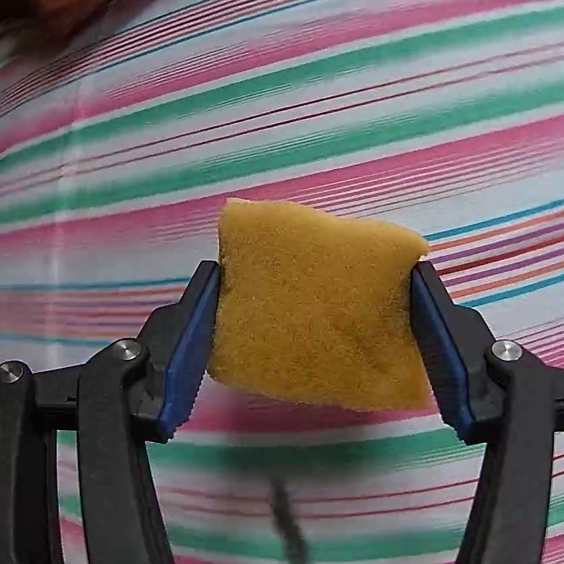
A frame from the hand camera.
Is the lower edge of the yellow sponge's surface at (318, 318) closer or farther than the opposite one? Farther
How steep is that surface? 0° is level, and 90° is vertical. 21 degrees
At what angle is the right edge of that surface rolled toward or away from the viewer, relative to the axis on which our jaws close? 0 degrees
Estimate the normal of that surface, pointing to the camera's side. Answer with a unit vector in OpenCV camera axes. [-0.07, 0.11, -0.99]
